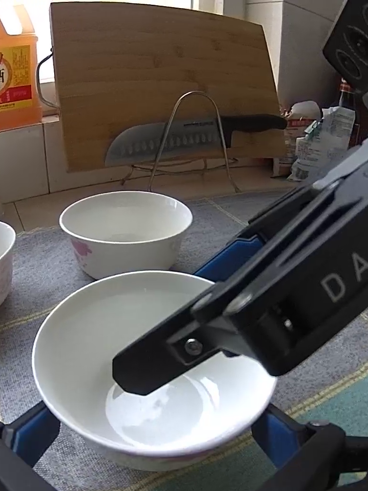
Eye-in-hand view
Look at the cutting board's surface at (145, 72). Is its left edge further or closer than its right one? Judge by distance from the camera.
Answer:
Closer
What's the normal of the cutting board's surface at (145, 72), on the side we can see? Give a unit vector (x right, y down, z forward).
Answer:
[0.48, 0.06, -0.87]
